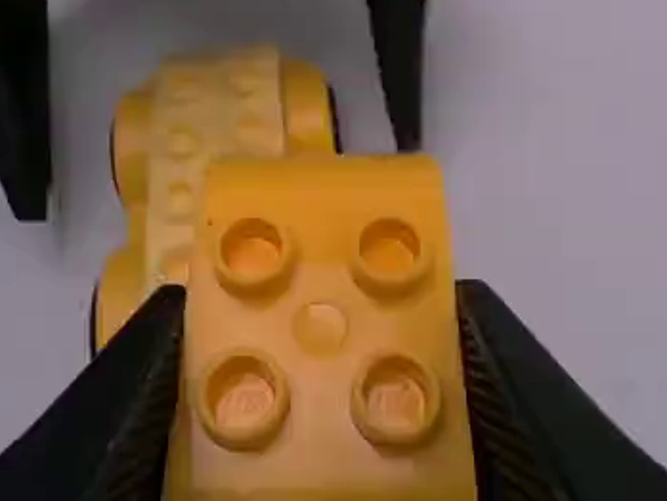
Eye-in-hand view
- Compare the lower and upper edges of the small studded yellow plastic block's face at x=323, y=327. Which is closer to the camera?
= Lower.
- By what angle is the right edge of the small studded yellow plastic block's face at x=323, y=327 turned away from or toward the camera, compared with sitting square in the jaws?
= 2 degrees toward.
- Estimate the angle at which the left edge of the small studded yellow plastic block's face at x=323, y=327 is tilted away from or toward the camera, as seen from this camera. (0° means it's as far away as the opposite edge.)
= 3 degrees away.
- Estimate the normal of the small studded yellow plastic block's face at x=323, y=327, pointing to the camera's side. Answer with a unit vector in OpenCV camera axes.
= x=-0.03, y=-0.39, z=-0.92
